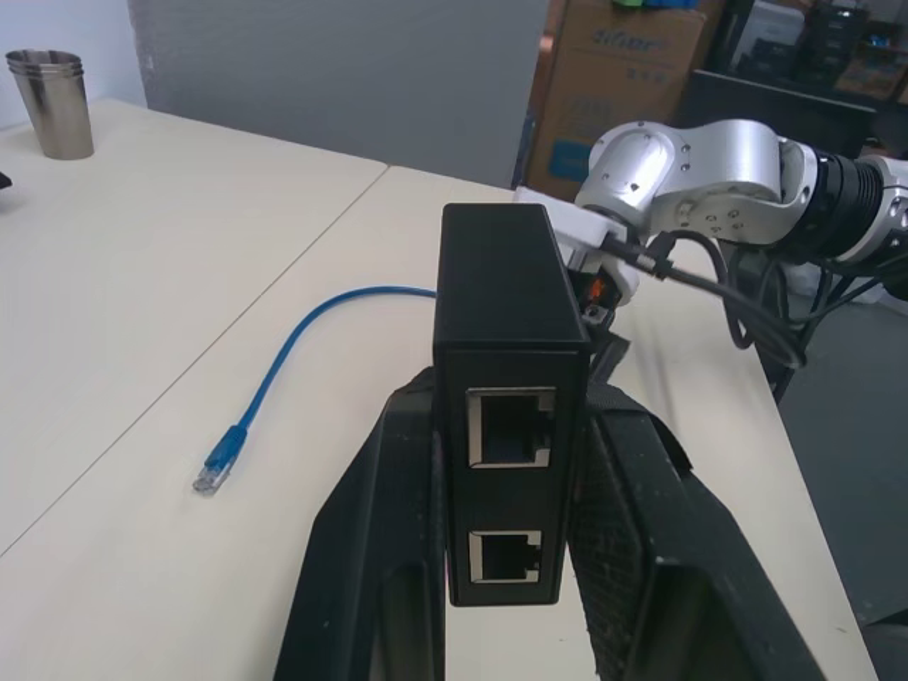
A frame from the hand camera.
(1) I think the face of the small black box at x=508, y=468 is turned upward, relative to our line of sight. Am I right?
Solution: No.
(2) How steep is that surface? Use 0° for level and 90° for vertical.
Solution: 81°.
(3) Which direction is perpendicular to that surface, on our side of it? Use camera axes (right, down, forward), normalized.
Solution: x=0.00, y=0.47, z=-0.88
